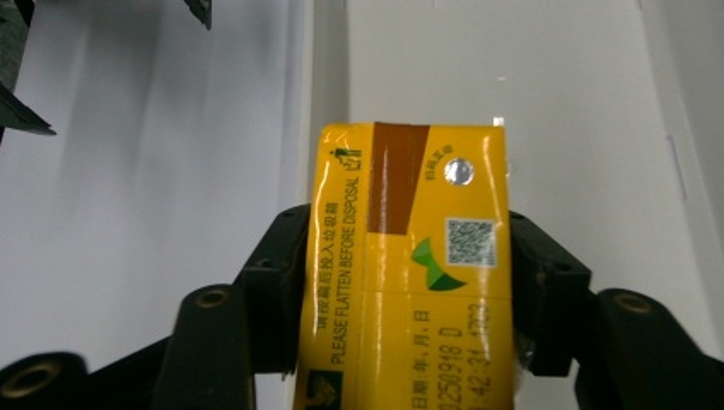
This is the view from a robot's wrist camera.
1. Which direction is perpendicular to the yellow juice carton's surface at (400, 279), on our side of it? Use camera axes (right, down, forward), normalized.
x=-0.01, y=-0.25, z=-0.97
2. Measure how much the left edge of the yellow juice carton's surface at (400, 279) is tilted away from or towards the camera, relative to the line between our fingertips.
1° away from the camera
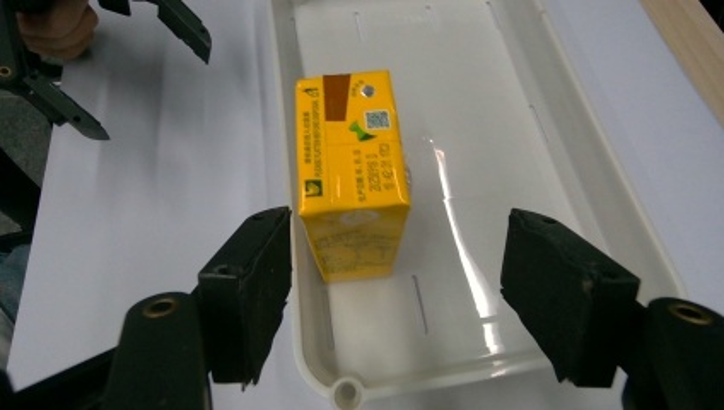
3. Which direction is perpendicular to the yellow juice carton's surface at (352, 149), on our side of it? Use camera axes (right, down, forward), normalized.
x=0.00, y=-0.42, z=-0.91
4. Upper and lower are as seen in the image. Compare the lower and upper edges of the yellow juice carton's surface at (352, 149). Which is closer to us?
The lower edge
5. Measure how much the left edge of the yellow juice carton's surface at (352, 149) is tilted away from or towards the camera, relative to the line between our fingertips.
1° away from the camera
